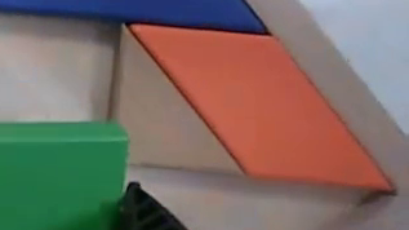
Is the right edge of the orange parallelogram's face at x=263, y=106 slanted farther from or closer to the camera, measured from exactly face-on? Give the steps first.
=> Normal (right, down, forward): (0.25, 0.18, -0.95)
Result: Farther from the camera
